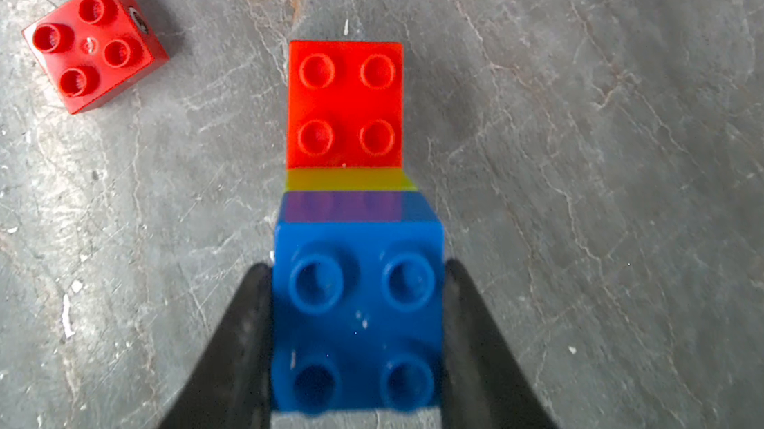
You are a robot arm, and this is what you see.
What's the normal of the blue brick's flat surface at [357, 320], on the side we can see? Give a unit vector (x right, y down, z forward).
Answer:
(0.12, 0.27, -0.96)
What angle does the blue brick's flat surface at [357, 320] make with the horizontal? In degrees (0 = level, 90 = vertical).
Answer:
3°
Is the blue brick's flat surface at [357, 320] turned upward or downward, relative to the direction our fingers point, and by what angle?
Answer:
upward by 33°
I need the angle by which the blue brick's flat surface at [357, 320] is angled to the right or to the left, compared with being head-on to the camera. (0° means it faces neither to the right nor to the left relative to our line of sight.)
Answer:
to the right by 4°
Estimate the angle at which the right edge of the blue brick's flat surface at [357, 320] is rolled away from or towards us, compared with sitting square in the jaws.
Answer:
away from us by 4°
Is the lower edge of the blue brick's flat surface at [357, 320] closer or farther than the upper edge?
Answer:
farther
